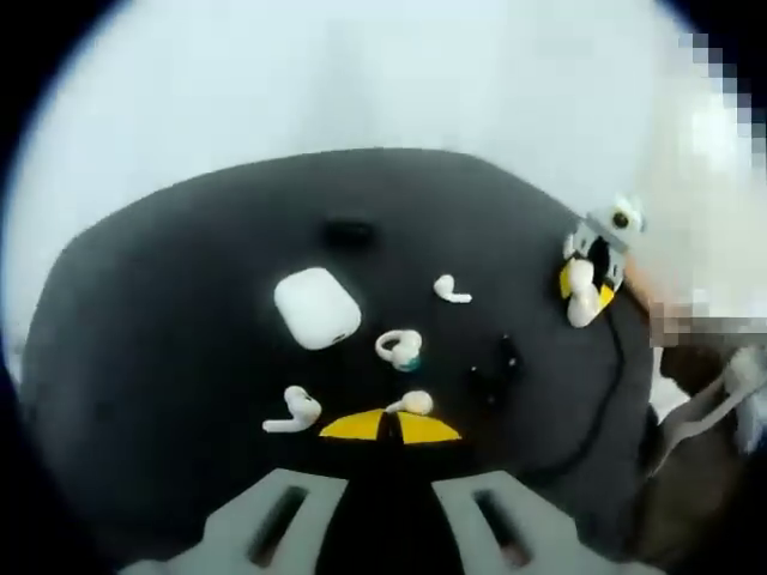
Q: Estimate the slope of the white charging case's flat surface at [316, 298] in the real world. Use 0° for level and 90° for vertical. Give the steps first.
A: Normal (right, down, forward): x=0.18, y=-0.69, z=-0.70
Up: x=0.15, y=-0.72, z=-0.68
Result: 3 degrees
